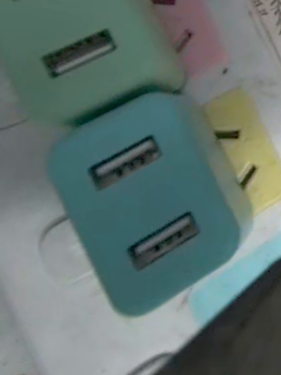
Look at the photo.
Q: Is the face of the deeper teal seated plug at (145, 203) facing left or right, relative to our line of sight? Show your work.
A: Normal (right, down, forward): [-0.16, 0.06, -0.98]
Result: left
